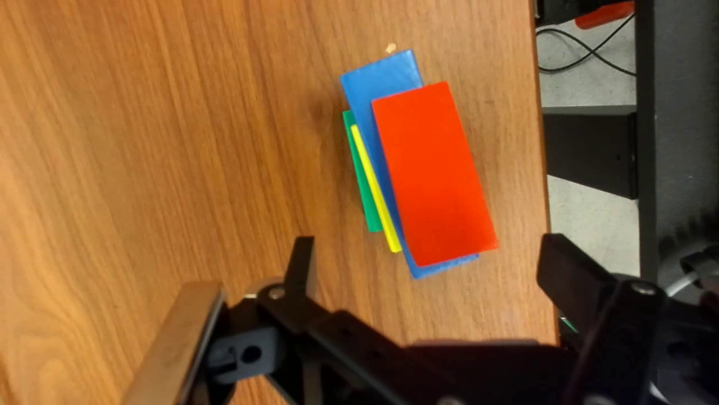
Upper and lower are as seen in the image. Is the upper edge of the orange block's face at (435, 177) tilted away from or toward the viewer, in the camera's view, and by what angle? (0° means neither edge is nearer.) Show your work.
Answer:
Normal (right, down, forward): x=-0.07, y=-0.06, z=-1.00
Result: 7° away
